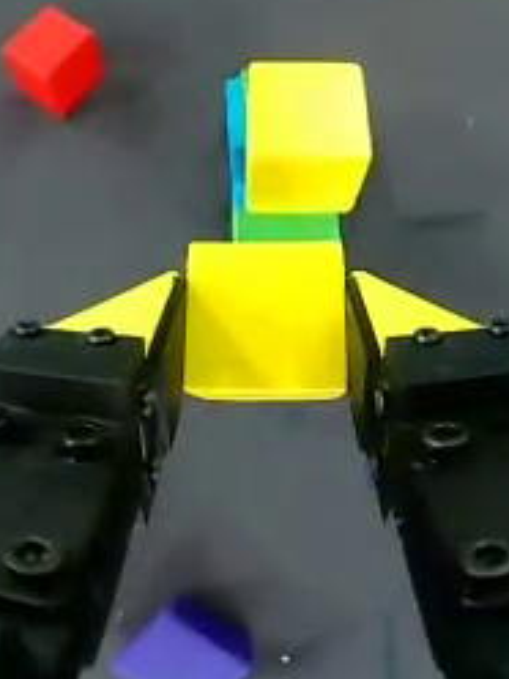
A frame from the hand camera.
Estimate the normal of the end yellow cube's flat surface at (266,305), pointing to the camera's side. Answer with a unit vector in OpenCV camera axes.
[-0.04, -0.33, -0.94]
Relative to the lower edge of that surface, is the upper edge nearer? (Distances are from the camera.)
no
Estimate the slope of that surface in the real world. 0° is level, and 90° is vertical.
8 degrees
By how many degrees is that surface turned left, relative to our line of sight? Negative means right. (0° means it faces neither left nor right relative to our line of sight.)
1
